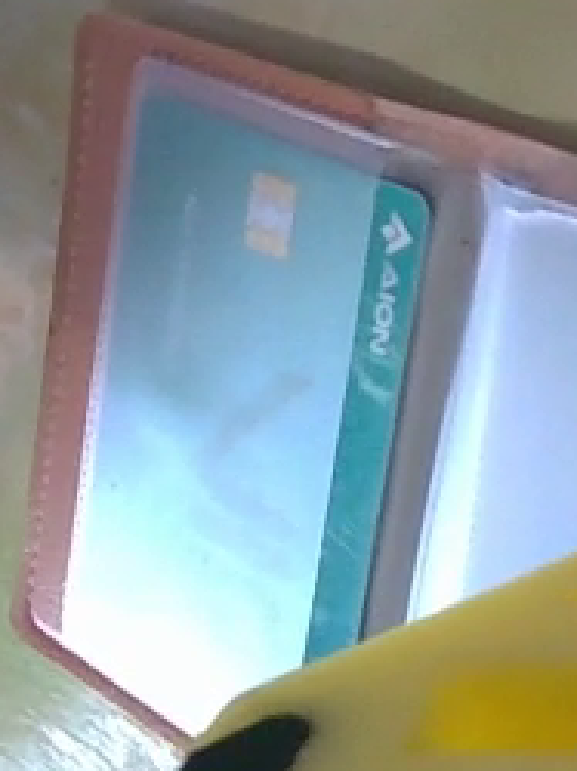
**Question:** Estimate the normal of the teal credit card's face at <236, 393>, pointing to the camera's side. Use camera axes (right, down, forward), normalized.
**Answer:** x=-0.72, y=0.21, z=-0.66

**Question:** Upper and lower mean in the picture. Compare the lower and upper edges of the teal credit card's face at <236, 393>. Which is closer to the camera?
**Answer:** the upper edge

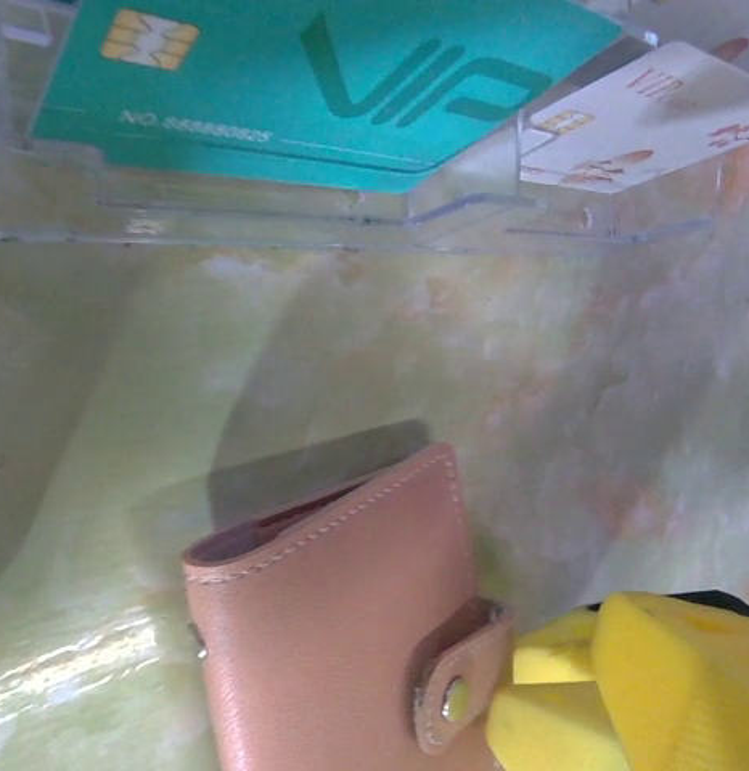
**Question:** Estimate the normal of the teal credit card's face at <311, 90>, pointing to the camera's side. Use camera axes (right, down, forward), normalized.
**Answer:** x=0.27, y=0.96, z=-0.13

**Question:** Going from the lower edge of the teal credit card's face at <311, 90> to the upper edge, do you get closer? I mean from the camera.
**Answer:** yes

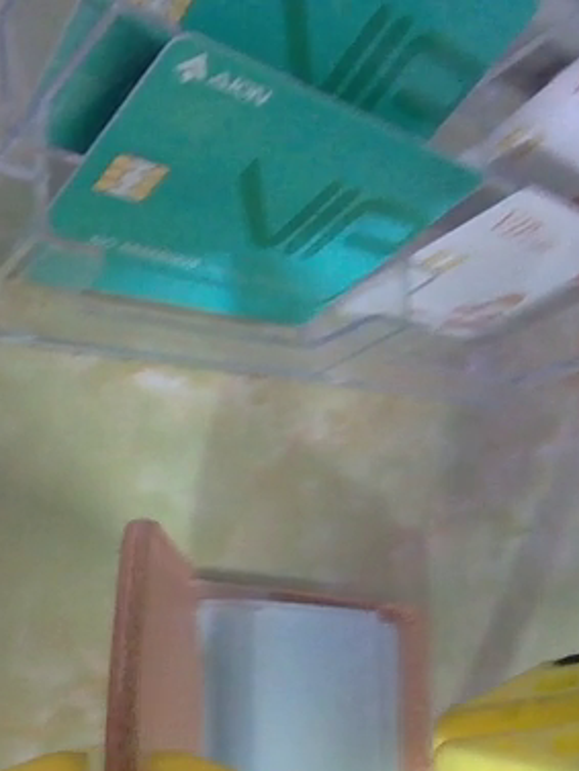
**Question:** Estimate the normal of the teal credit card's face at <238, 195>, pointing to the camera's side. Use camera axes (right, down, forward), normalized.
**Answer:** x=0.35, y=0.85, z=-0.39

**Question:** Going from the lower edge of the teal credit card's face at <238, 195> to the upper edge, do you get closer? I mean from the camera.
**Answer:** yes

